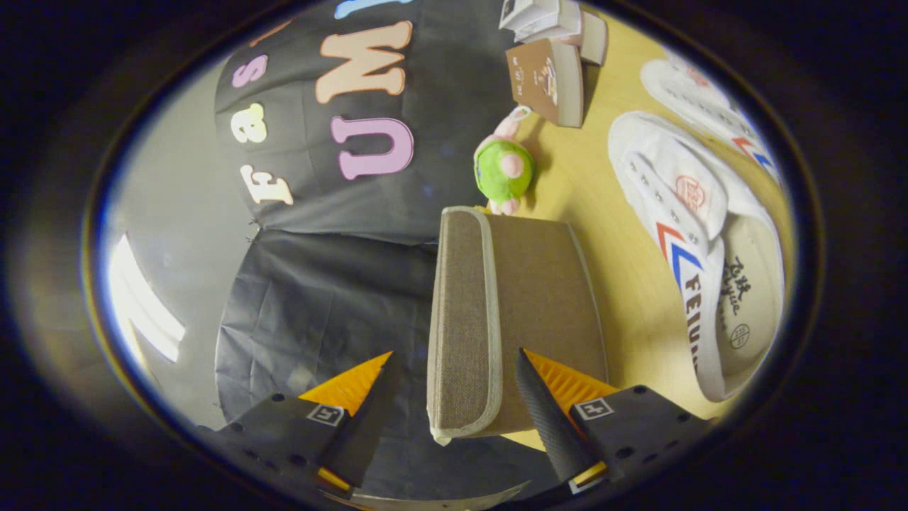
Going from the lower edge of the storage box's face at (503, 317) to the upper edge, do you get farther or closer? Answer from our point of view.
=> Farther.
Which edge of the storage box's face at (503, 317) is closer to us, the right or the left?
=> The left edge.
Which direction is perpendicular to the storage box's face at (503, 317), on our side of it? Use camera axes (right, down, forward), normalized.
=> x=0.17, y=-0.57, z=-0.80
